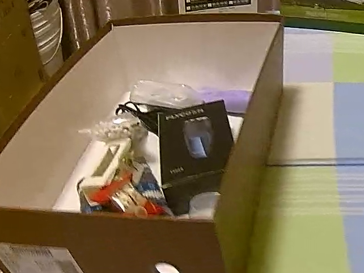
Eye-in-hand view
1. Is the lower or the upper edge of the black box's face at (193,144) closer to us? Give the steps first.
Normal (right, down, forward): x=-0.20, y=-0.79, z=-0.58
Result: lower
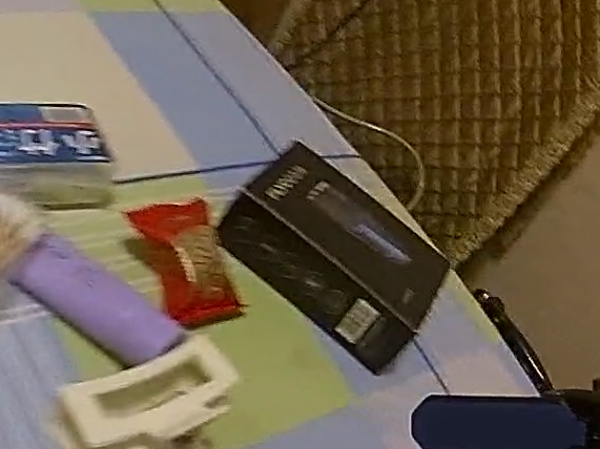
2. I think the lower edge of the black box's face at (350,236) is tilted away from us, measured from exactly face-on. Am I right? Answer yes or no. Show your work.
Normal (right, down, forward): x=0.45, y=-0.67, z=-0.59
Result: no
